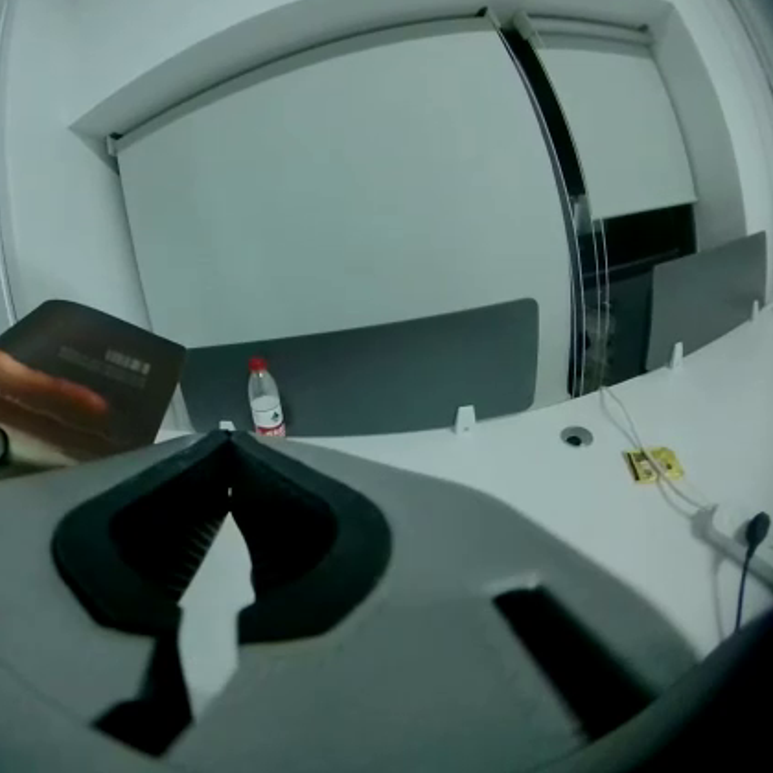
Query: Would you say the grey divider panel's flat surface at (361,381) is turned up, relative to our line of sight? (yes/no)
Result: no
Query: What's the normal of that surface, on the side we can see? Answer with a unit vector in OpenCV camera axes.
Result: [0.11, 0.47, -0.87]
